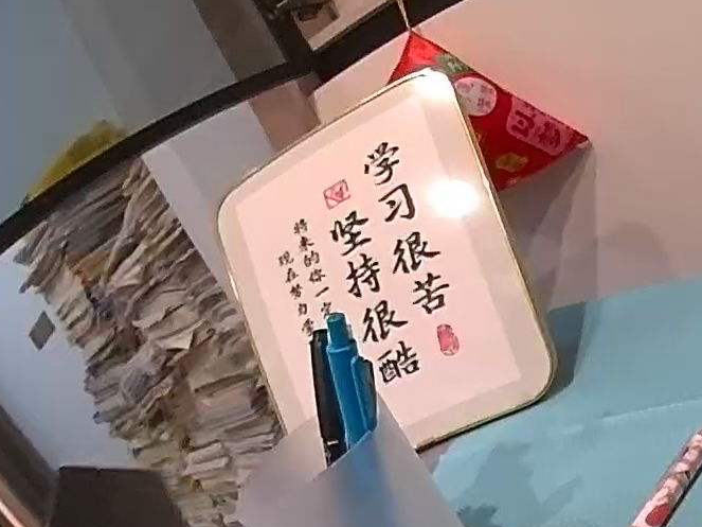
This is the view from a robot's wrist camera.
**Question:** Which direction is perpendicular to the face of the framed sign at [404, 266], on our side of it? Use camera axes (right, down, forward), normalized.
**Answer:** x=-0.49, y=-0.10, z=-0.87

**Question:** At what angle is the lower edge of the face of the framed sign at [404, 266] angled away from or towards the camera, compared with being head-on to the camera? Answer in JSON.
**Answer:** {"direction": "towards", "degrees": 7}

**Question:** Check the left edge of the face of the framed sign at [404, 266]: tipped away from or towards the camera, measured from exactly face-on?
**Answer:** Away.

